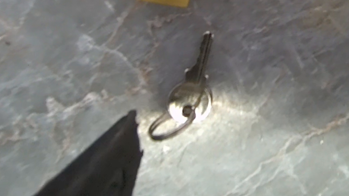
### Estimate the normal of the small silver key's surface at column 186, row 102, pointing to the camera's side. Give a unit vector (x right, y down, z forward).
[-0.22, 0.52, -0.82]

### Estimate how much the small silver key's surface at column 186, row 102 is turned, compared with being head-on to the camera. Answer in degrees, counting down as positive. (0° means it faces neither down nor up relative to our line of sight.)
33

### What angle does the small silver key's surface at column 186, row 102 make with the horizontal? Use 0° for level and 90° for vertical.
0°

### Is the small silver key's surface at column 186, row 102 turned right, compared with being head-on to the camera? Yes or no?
No

